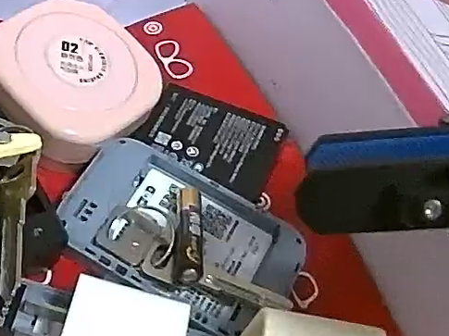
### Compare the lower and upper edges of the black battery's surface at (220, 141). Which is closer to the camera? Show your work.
Normal (right, down, forward): x=0.11, y=-0.62, z=-0.78
Result: the lower edge

